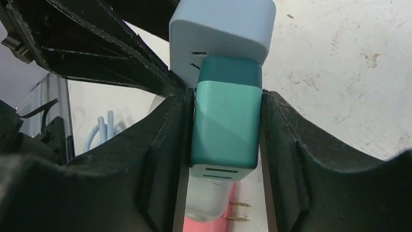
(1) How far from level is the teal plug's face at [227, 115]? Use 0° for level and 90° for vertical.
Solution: 44°.
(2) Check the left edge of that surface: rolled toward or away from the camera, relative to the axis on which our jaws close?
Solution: Toward the camera.
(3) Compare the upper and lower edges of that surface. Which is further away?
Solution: The upper edge.
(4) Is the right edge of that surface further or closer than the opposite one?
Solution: Further.
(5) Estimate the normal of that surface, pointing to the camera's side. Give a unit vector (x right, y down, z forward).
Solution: x=0.08, y=-0.25, z=-0.97
